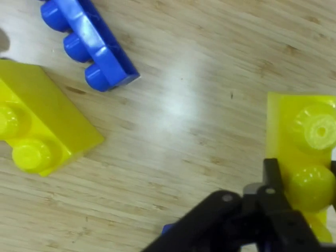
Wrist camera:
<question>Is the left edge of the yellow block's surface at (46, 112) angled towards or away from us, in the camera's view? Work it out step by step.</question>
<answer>Normal (right, down, forward): [0.78, -0.61, -0.16]
Result: towards</answer>
